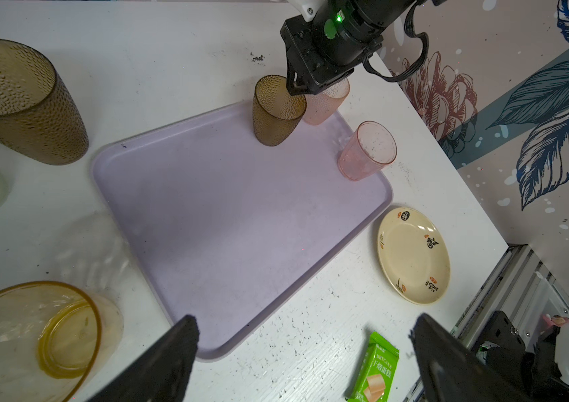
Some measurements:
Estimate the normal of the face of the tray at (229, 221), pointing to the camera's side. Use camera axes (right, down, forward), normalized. x=0.27, y=-0.35, z=-0.90
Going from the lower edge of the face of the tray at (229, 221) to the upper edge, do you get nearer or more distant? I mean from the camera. more distant
